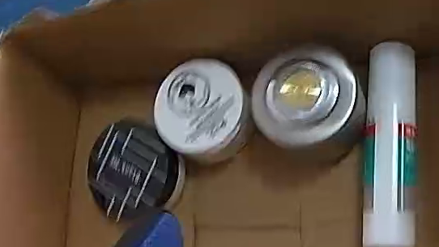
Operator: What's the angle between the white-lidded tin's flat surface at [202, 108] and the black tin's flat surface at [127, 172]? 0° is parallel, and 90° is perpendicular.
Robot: 5°
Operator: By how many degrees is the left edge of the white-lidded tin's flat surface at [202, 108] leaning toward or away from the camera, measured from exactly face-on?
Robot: 21° away
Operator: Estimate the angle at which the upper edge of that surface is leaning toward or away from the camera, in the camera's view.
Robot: 18° away
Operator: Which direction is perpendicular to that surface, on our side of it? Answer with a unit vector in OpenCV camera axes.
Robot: [-0.32, -0.26, -0.91]
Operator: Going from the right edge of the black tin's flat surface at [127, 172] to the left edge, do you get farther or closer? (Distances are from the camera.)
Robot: farther
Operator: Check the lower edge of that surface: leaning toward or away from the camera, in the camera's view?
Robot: toward
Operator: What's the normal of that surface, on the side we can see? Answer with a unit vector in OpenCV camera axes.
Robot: [-0.38, -0.21, -0.90]
